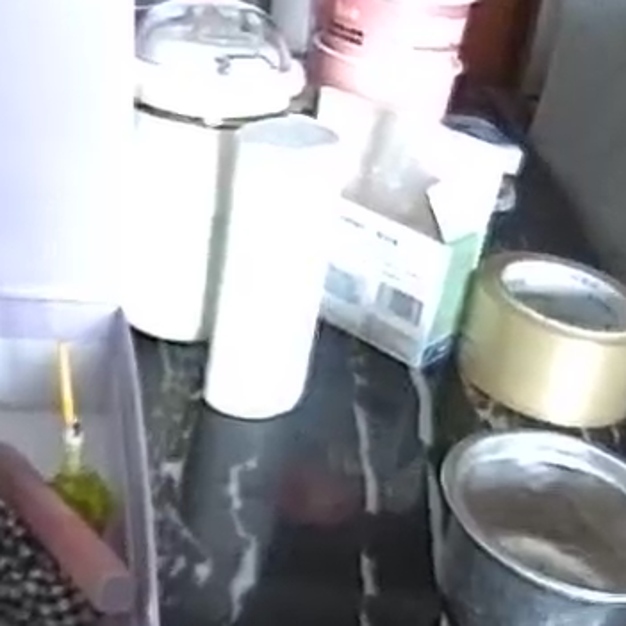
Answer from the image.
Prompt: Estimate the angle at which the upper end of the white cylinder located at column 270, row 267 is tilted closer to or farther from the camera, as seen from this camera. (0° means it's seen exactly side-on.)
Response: 26 deg closer to the camera

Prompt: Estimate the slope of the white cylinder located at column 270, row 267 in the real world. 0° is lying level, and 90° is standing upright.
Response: 89 deg

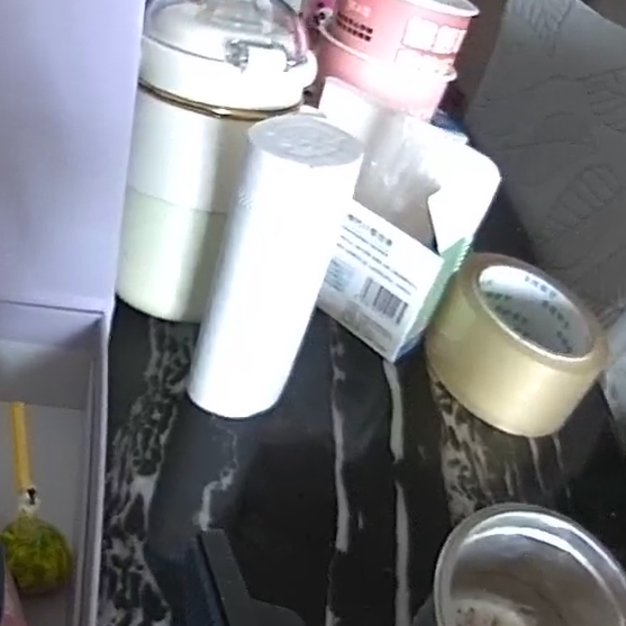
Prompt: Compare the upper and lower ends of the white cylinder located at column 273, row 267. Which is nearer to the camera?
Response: the upper end

